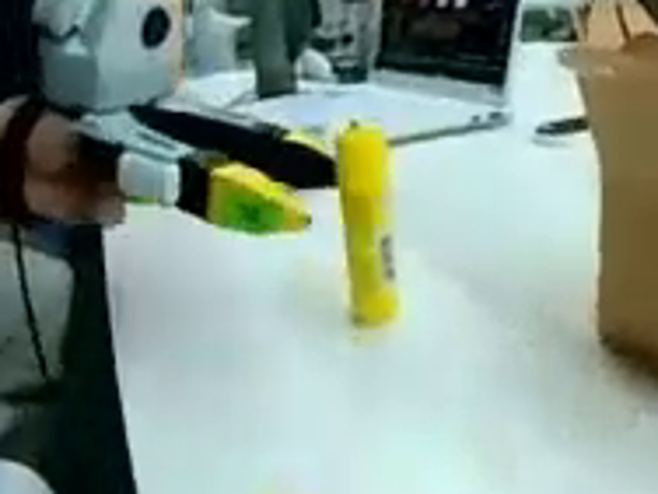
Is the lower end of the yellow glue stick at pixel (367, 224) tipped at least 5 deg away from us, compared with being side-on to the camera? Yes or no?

yes

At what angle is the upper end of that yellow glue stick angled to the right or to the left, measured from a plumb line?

right by 1 deg

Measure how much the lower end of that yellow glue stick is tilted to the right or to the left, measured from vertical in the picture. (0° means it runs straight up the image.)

right by 4 deg

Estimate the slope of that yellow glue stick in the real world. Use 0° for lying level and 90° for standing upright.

88 deg

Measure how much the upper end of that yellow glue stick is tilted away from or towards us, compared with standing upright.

away by 2 deg

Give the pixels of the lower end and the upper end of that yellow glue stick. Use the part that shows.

(376, 324) and (361, 124)

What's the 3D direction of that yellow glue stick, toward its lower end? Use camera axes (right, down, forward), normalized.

x=0.09, y=0.95, z=0.30

